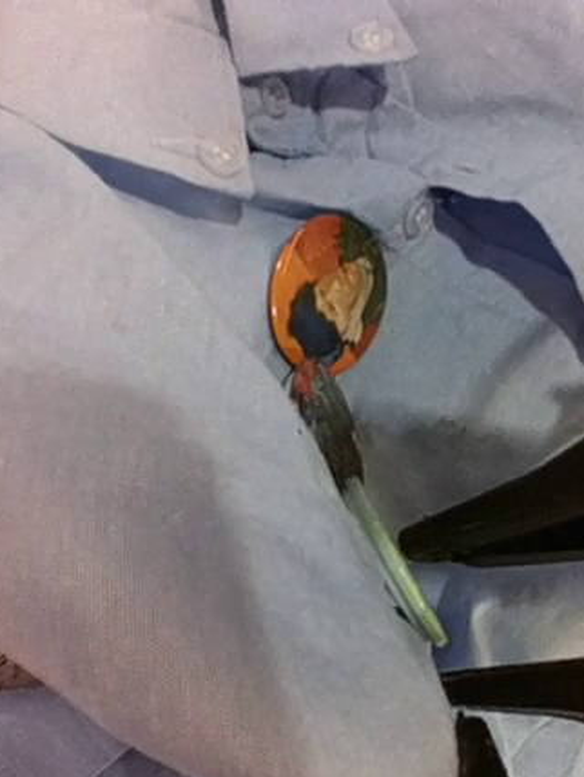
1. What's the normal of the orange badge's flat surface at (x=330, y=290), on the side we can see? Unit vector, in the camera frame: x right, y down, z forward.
x=0.48, y=0.02, z=-0.87
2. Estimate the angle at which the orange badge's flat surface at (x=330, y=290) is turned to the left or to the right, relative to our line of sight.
right by 33 degrees
